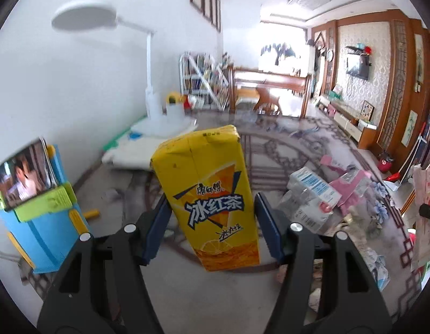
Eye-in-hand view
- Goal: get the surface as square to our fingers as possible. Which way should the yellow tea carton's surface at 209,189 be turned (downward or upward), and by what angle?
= 0°
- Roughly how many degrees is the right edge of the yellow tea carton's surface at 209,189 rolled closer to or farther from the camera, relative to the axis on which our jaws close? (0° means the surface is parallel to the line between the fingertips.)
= 3° farther
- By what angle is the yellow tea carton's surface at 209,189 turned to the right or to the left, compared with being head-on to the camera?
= 2° right
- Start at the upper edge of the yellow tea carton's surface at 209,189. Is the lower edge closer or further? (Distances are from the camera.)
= further
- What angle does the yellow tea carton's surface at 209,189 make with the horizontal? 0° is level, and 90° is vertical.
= 72°
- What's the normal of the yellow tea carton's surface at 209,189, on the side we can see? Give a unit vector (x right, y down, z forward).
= x=0.07, y=0.35, z=-0.93
